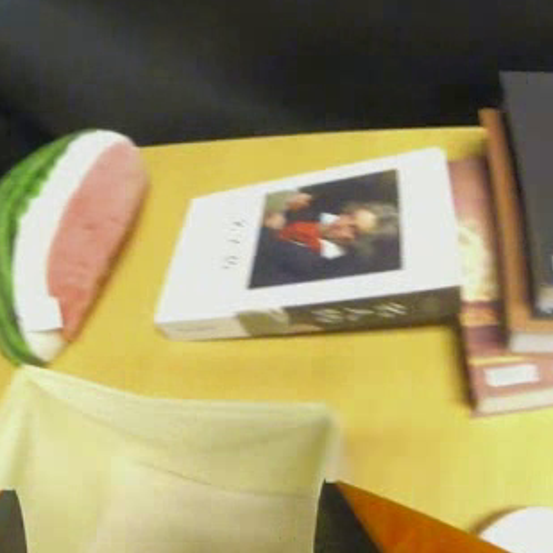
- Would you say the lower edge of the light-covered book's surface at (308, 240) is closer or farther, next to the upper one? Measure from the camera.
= Closer.
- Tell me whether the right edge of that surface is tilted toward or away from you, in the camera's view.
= Toward.
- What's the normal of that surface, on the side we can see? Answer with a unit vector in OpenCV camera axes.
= (-0.36, -0.62, -0.70)
